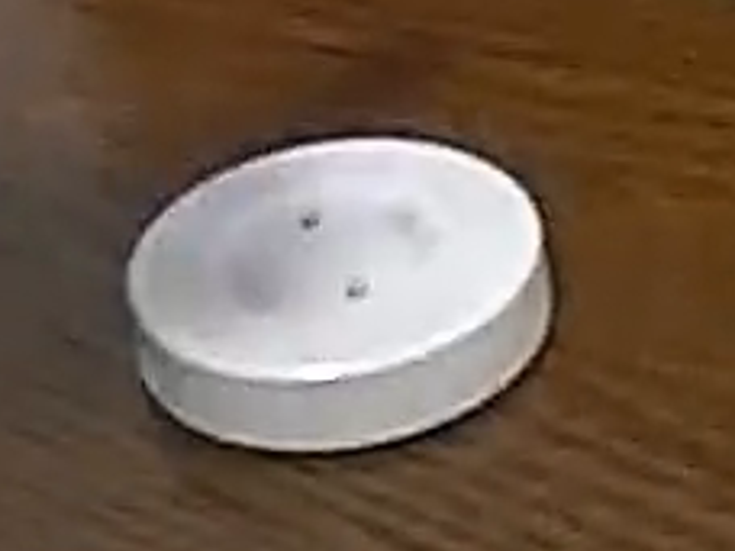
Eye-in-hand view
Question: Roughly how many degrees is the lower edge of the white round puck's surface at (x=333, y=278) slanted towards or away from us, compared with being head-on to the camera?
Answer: 55° towards

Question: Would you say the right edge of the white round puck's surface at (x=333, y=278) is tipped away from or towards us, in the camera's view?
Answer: towards

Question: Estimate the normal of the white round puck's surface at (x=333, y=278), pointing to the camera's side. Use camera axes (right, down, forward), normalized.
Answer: x=-0.15, y=-0.81, z=-0.57

